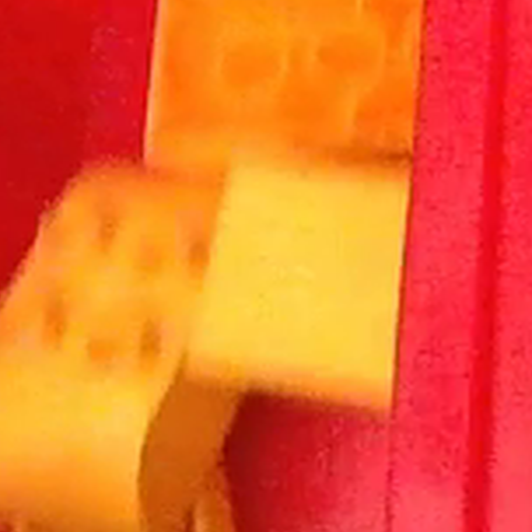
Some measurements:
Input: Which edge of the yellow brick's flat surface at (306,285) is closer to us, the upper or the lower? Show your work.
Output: Normal (right, down, forward): (-0.52, -0.24, -0.82)
Result: the lower edge
